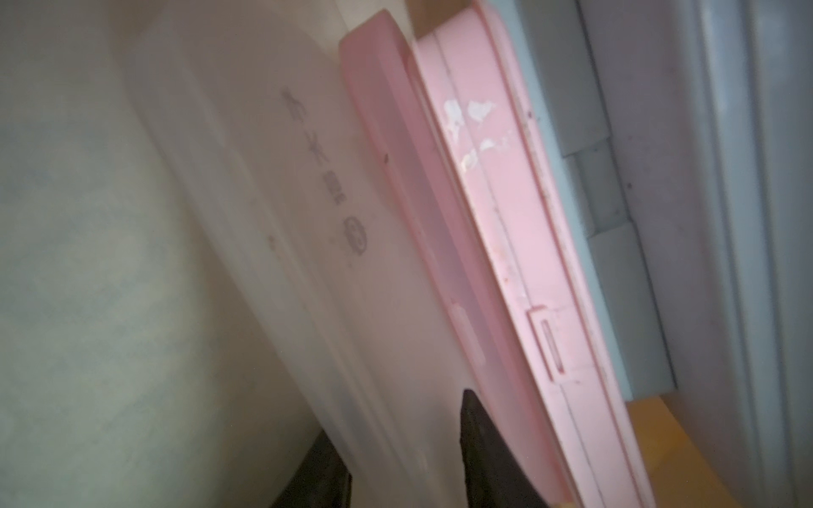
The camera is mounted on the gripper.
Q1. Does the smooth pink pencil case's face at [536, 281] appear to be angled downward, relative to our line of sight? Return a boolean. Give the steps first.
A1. Normal (right, down, forward): [-0.07, 0.32, -0.95]
Result: True

